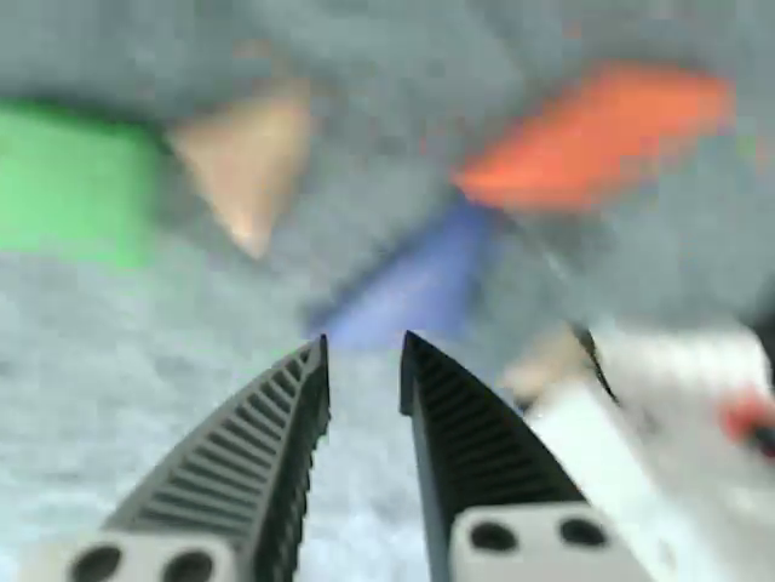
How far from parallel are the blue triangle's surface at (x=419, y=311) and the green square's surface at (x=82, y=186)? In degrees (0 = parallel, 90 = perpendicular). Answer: 4 degrees
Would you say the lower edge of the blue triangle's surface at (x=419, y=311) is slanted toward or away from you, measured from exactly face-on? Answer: Away
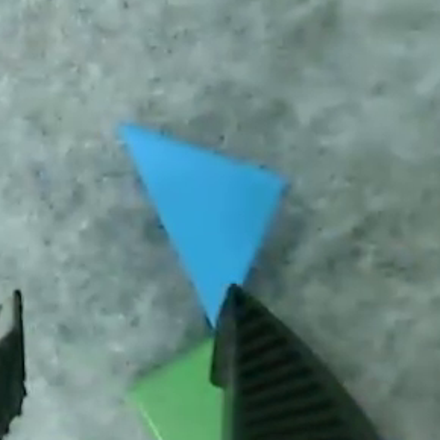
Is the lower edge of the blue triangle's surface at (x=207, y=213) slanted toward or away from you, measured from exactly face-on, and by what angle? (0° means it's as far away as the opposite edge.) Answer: Away by 6 degrees
